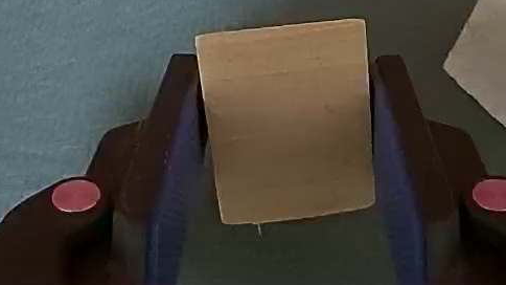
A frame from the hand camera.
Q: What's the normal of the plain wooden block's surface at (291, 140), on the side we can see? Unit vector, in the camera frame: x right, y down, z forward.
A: x=-0.06, y=0.55, z=-0.84
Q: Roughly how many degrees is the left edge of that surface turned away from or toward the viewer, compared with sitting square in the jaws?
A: away by 1 degree
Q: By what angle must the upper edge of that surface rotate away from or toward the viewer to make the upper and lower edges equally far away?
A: turn it away from the viewer by 33 degrees
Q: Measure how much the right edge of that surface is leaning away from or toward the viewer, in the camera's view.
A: 0 degrees
